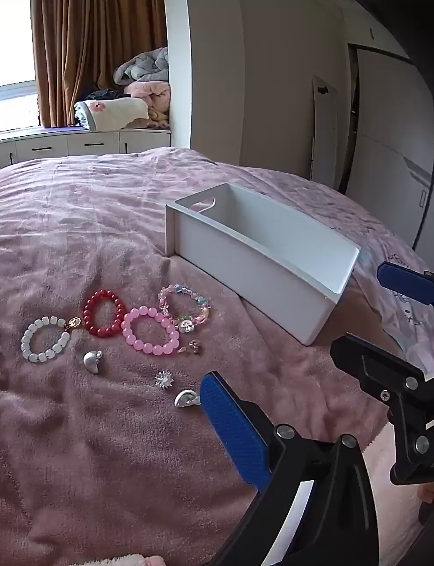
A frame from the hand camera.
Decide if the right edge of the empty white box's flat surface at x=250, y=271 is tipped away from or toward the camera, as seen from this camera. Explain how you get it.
Normal (right, down, forward): (-0.64, 0.50, -0.58)
Result: Toward.
